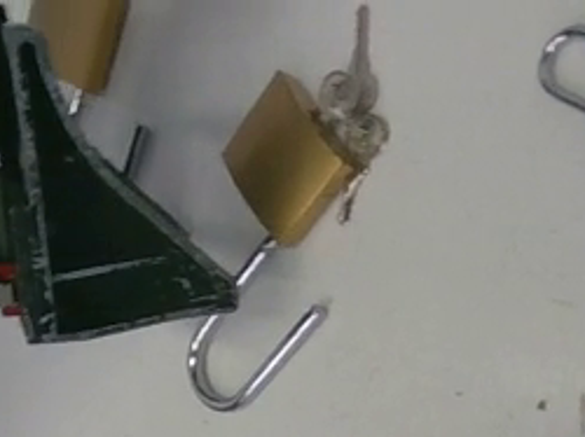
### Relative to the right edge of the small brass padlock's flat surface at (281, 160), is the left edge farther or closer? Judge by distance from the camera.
farther

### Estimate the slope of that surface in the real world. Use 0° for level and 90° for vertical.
1°

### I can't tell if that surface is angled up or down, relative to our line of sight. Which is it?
up

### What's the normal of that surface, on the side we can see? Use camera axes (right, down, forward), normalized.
[-0.67, -0.20, -0.72]

